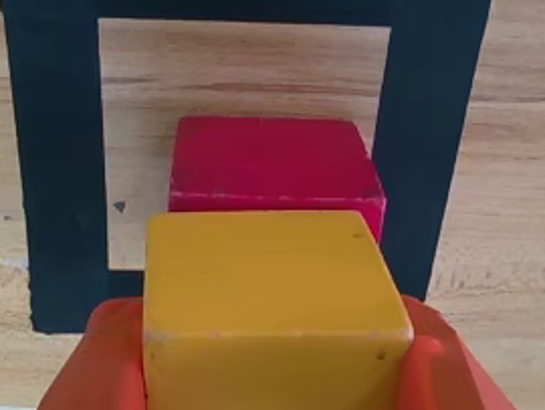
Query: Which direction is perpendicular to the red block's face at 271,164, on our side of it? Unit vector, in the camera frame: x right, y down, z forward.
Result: [0.05, -0.90, -0.44]
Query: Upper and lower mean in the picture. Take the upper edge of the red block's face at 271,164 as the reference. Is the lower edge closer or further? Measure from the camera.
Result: Closer.
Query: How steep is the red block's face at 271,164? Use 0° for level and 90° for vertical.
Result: 89 deg.
